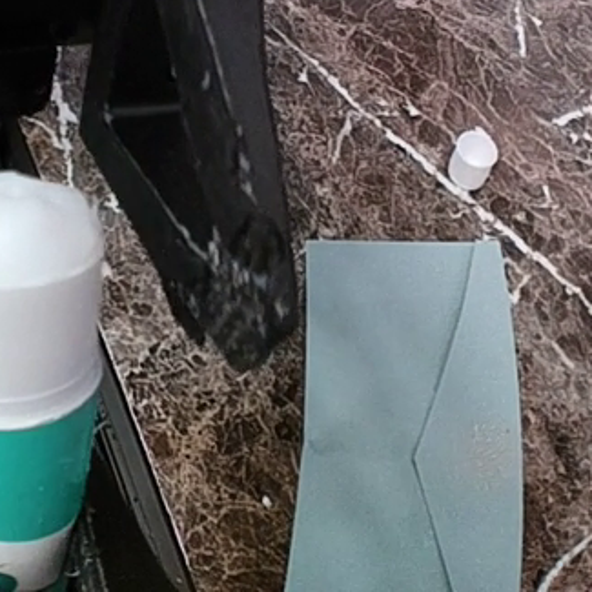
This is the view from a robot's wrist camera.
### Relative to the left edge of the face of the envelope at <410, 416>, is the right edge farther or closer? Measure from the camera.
Farther.

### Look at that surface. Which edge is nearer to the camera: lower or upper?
The lower edge.

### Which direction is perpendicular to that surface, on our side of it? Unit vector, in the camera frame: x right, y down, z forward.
(0.13, -0.40, -0.91)

